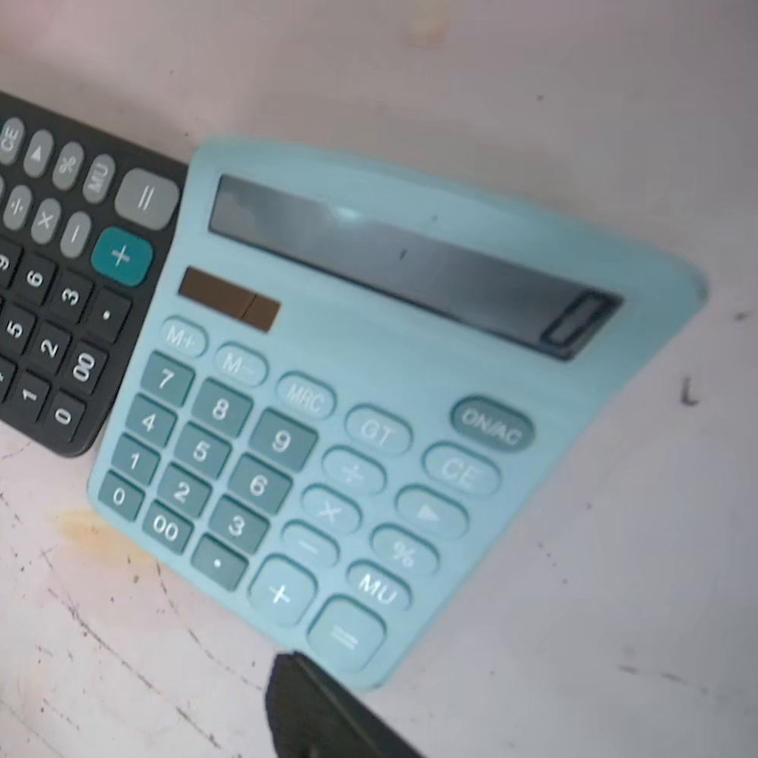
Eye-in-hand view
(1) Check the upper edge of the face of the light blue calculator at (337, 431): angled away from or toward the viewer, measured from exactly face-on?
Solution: Toward the viewer.
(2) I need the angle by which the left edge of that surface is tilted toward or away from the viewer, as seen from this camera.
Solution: 6° away from the viewer.
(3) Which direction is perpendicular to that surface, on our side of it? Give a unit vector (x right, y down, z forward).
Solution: [-0.05, 0.18, -0.98]
